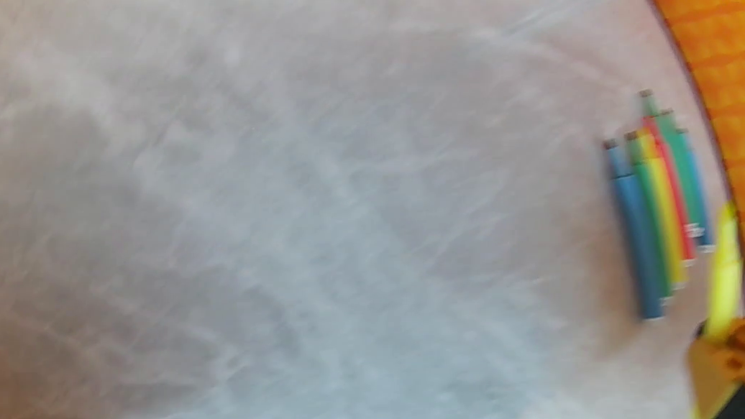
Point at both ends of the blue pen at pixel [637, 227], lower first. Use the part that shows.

[653, 318] and [612, 139]

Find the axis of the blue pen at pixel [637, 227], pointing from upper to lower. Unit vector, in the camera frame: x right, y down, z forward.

(0.26, 0.96, -0.11)

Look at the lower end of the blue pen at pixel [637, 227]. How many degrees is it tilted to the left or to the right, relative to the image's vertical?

Right by 13 degrees

